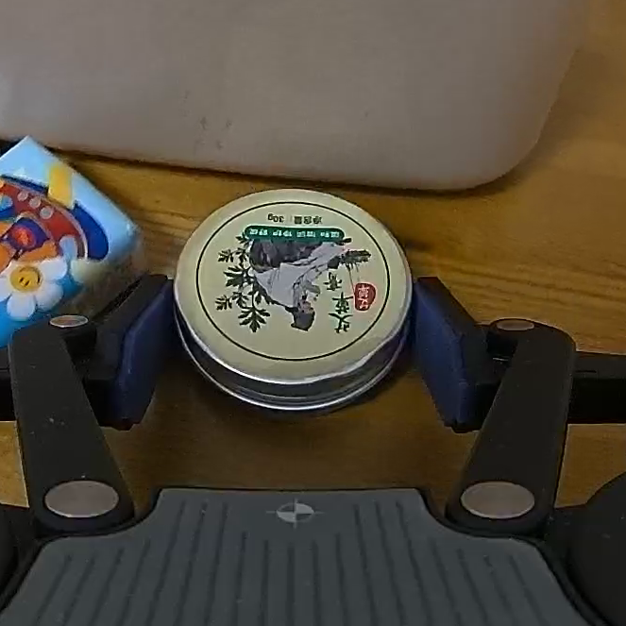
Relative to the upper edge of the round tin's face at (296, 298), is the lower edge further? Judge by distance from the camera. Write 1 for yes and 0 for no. 0
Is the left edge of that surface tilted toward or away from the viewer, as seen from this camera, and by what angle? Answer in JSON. {"direction": "away", "degrees": 2}
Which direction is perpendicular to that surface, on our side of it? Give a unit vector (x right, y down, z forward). x=-0.01, y=-0.52, z=-0.86
